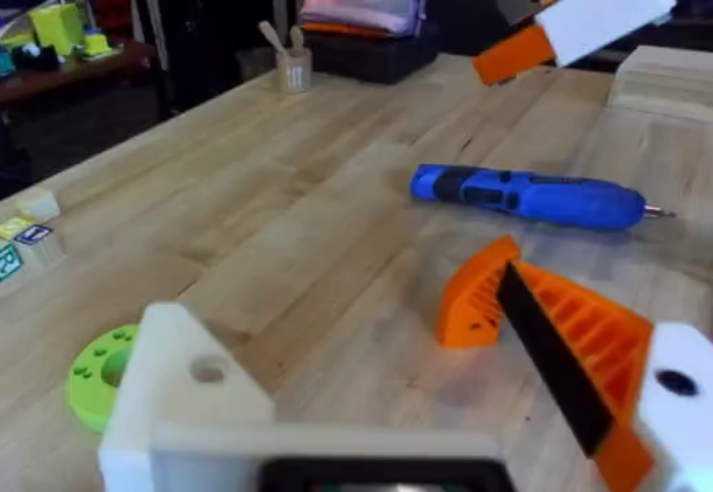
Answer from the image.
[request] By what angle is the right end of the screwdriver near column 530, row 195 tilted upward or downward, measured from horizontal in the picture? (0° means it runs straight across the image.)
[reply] 9° down
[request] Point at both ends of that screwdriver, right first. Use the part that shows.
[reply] column 674, row 218 and column 412, row 175
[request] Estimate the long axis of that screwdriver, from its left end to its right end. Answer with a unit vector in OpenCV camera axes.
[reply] [0.93, 0.23, -0.29]
